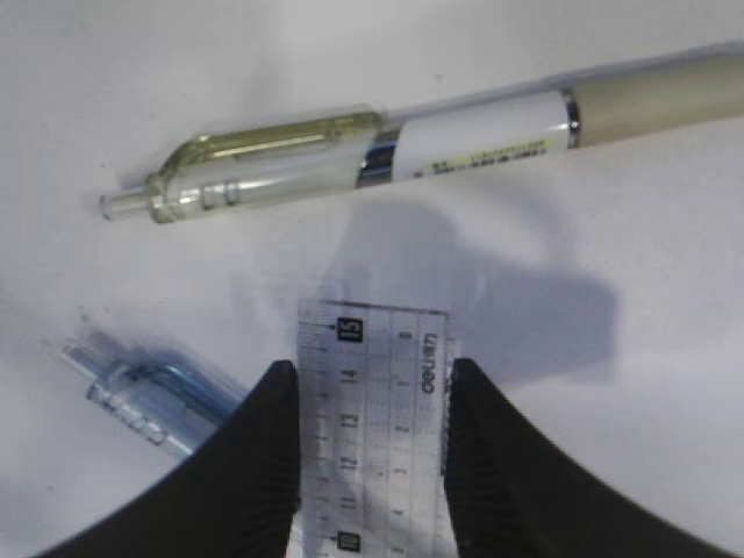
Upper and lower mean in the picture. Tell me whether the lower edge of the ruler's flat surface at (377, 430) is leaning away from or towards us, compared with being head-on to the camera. Away from us
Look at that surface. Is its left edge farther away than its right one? Yes
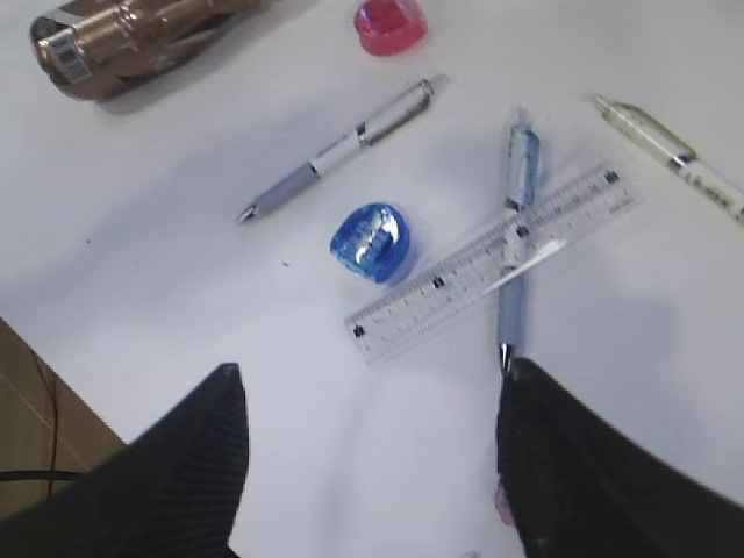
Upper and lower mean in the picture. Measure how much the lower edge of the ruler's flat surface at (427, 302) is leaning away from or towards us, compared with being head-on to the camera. 14 deg towards us
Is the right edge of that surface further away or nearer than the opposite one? Nearer
